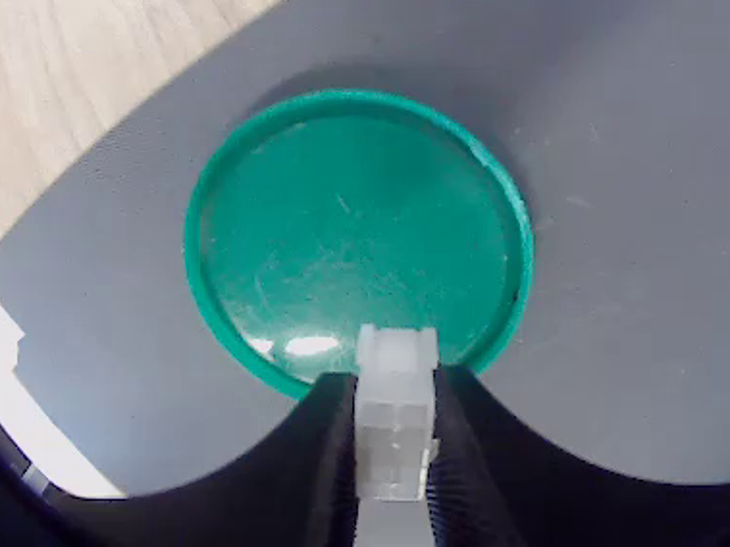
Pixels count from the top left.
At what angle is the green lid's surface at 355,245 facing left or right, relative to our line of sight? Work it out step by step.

Normal (right, down, forward): (-0.04, 0.32, -0.95)
Result: 3° left

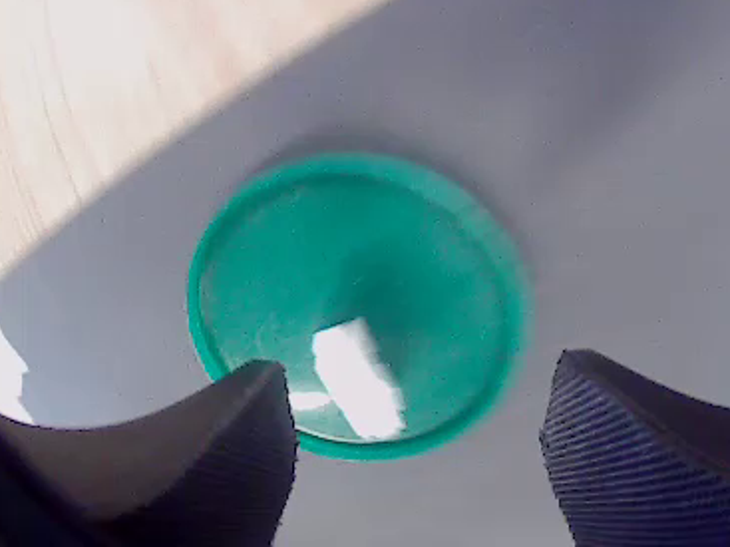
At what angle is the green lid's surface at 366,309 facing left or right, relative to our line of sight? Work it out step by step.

Normal (right, down, forward): (-0.01, 0.25, -0.97)
Result: 0°

